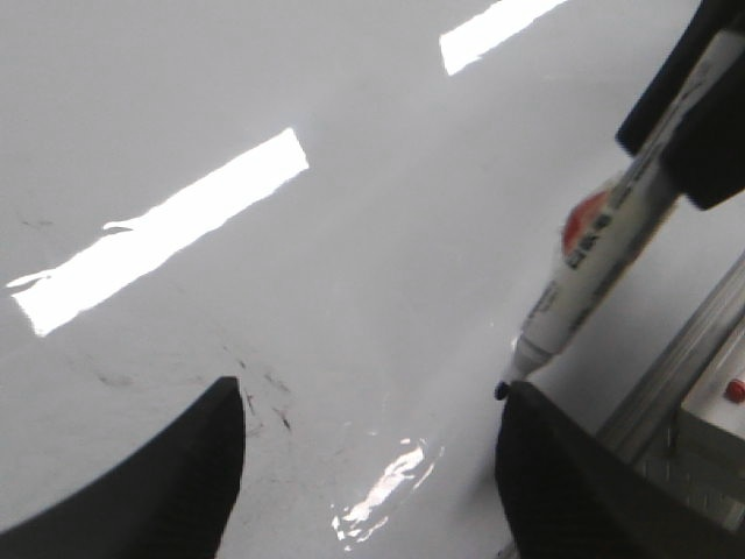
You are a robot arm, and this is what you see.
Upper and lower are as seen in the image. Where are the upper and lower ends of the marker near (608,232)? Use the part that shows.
(729,30) and (505,404)
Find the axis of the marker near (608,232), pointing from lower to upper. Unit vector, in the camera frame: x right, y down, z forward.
(0.39, -0.85, -0.35)
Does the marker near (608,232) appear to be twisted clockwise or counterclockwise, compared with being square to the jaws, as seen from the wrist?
clockwise
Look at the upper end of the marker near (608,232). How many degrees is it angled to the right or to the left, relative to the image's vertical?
31 degrees to the right
